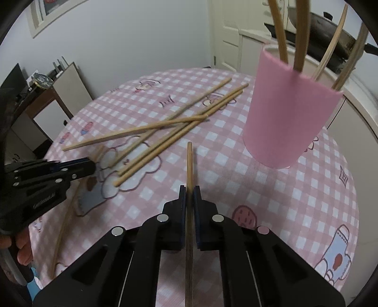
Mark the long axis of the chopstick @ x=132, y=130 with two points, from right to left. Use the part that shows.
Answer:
x=205, y=116 and x=62, y=151
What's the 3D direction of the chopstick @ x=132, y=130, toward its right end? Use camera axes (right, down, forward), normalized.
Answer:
x=0.99, y=-0.17, z=-0.04
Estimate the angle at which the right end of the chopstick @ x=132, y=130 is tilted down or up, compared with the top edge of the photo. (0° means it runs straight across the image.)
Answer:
14 degrees up.
